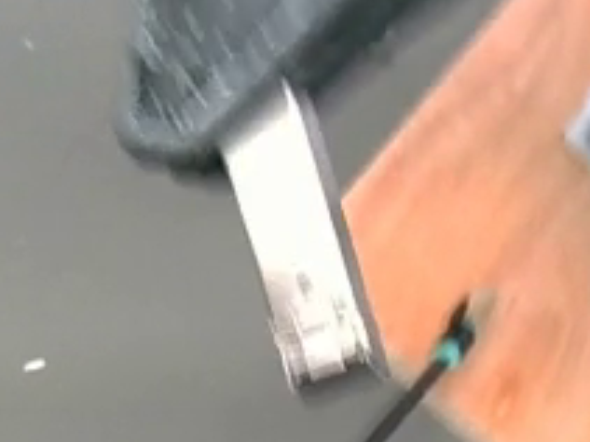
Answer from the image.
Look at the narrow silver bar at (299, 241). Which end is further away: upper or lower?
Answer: The upper end
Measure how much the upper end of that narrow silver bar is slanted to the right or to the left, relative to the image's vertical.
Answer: To the left by 16 degrees
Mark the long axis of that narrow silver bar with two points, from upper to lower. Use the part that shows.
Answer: (256, 92) and (340, 380)
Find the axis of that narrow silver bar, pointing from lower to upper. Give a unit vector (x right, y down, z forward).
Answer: x=-0.27, y=-0.91, z=0.31
